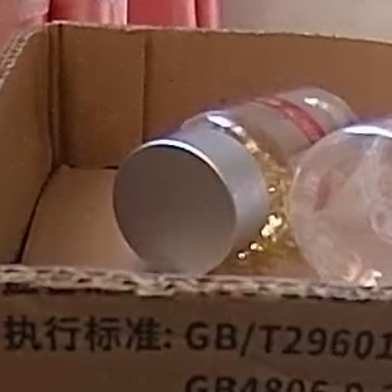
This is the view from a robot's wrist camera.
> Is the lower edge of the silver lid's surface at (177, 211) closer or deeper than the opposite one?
Deeper.
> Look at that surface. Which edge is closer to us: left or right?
Right.
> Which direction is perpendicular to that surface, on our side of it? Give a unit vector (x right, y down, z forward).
x=-0.49, y=0.21, z=-0.85
